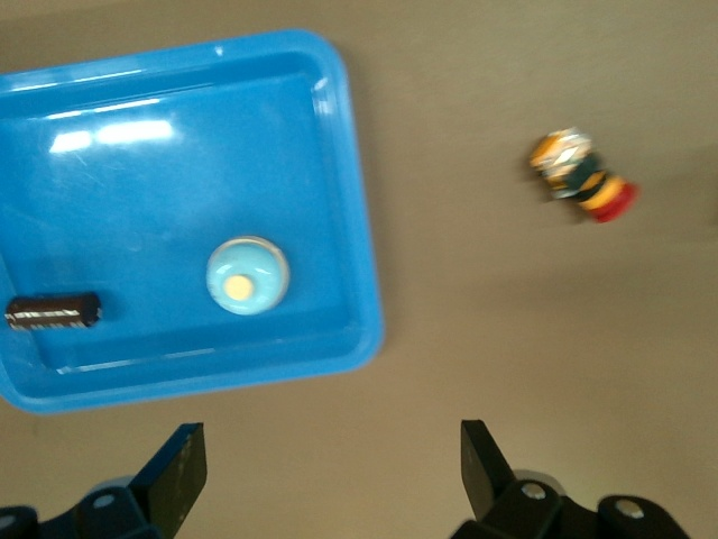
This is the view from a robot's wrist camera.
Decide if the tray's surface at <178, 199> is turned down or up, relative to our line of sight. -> down
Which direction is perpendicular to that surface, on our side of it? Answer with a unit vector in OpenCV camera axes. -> x=0.01, y=0.28, z=-0.96
